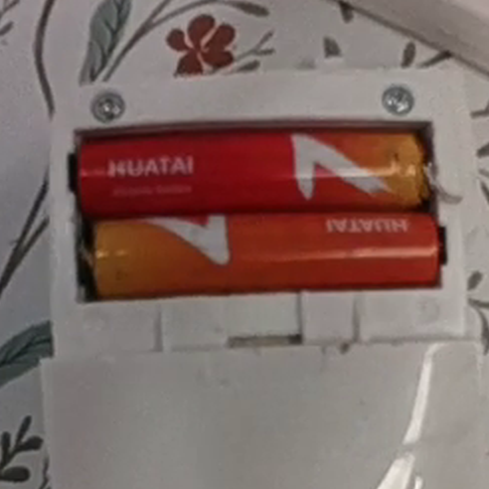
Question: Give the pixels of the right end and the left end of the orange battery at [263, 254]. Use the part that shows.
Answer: [440, 252] and [86, 263]

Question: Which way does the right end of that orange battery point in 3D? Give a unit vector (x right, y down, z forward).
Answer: x=1.00, y=-0.03, z=0.03

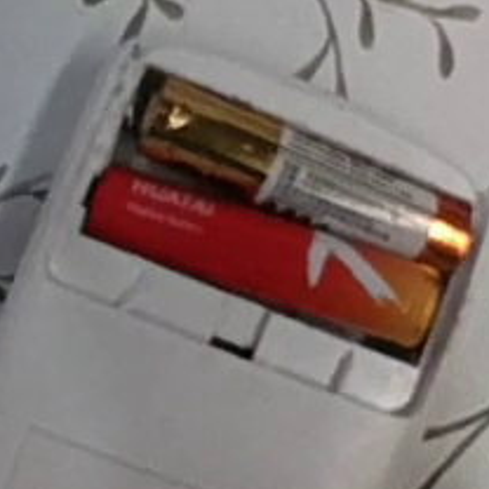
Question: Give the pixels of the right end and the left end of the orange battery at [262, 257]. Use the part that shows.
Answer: [434, 318] and [91, 196]

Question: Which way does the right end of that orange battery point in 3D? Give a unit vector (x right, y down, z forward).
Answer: x=0.94, y=0.33, z=0.11

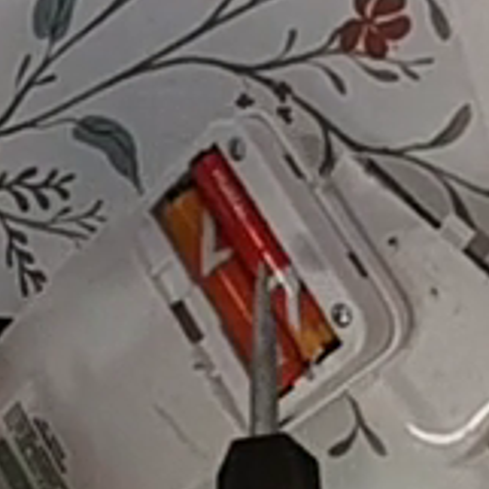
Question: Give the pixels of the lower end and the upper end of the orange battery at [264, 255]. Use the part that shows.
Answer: [330, 351] and [198, 158]

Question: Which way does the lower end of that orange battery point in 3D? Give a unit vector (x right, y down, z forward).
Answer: x=0.53, y=0.79, z=-0.31

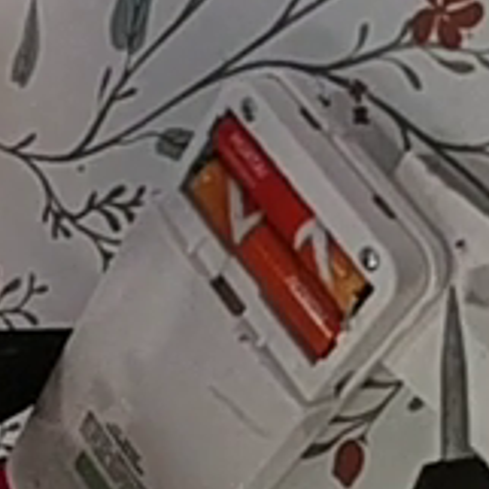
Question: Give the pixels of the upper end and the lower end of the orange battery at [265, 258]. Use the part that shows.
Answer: [196, 168] and [335, 348]

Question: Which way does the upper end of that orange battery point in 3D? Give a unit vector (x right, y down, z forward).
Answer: x=-0.56, y=-0.73, z=0.39

